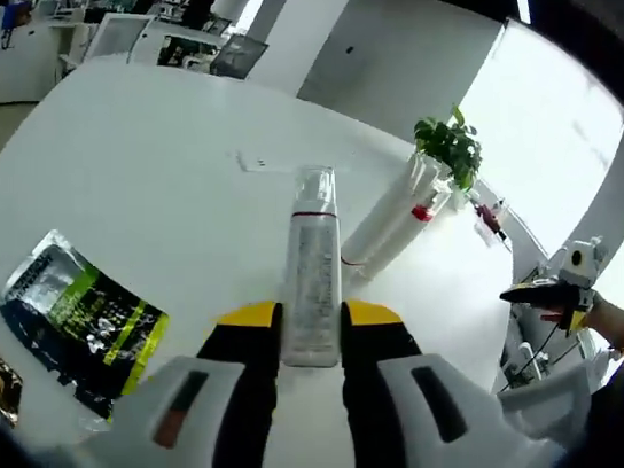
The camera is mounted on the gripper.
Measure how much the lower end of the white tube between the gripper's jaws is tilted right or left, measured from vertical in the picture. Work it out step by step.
Ends: lower (309,366); upper (315,166)
Result: Left by 2°

